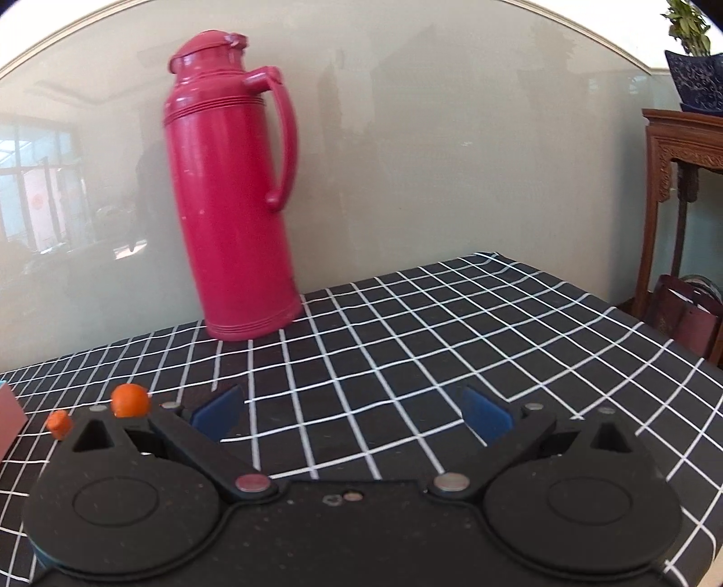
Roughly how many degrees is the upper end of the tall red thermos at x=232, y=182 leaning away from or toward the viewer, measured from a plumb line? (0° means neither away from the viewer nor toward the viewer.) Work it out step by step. Ends: upper x=220, y=28; lower x=261, y=337
Axis, lower to upper (right, down, forward): [-0.10, -0.94, -0.32]
Up: [-0.12, -0.91, -0.39]
Result: 3° away
